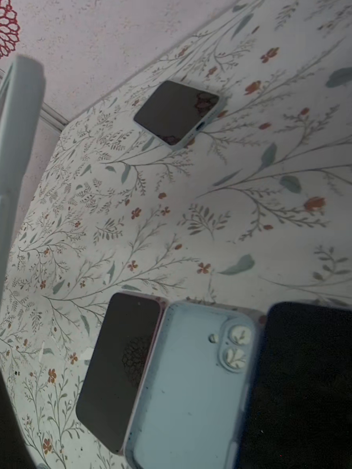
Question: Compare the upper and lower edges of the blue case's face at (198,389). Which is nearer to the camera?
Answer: Lower.

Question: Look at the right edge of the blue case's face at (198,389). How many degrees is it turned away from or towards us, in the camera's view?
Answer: 31° towards.

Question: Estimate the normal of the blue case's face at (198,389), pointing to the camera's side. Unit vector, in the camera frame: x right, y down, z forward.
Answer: x=-0.56, y=-0.45, z=-0.70

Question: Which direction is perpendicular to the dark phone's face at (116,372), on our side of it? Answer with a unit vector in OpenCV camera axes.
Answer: x=-0.56, y=-0.43, z=-0.70

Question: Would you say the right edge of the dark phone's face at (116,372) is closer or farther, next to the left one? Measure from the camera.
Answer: Closer.

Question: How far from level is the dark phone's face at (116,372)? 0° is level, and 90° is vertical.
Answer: 1°.

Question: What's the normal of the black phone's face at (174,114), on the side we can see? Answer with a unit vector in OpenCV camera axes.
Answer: x=-0.56, y=-0.44, z=-0.70

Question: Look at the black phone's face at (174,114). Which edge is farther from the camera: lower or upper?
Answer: Upper.

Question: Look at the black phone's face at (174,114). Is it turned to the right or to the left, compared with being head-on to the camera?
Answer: Left.

